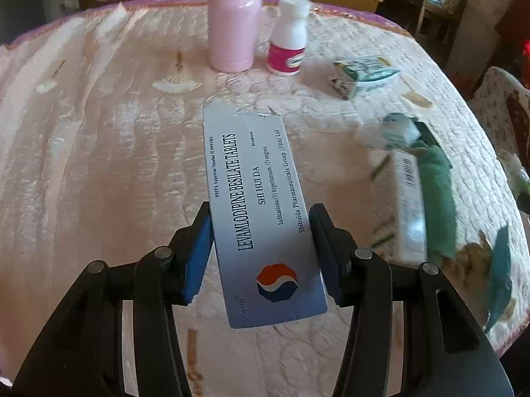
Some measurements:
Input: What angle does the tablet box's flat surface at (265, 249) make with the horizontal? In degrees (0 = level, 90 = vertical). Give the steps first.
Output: Normal (right, down, forward): x=0.05, y=-0.30, z=-0.95
Up: x=0.11, y=-0.41, z=-0.90
Result: 8 deg
